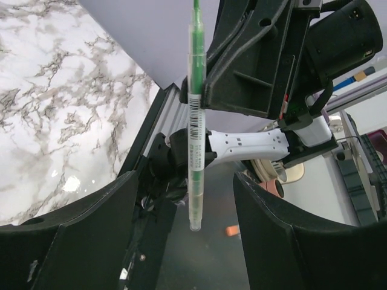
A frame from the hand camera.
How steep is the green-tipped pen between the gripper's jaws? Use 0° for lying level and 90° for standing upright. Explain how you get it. Ends: lower (195, 231); upper (196, 0)
Axis, upper to lower (right, down, forward): x=0.00, y=0.90, z=0.43
Up: x=0.75, y=-0.38, z=-0.53
Result: 35°.
